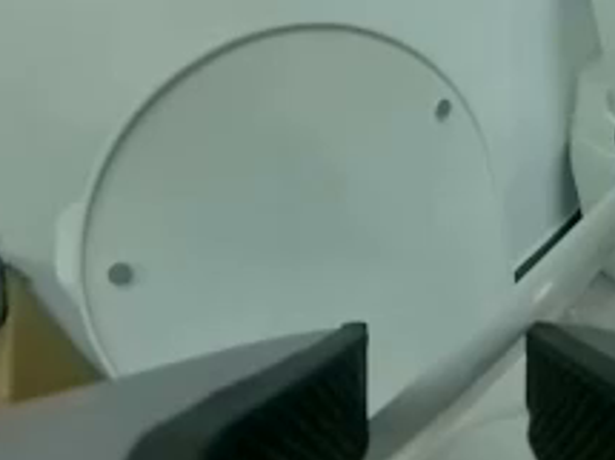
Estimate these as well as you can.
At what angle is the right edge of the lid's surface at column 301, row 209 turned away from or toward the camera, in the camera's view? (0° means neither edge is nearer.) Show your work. Normal (right, down, forward): [0.42, 0.36, -0.84]
Result: Away by 25°.
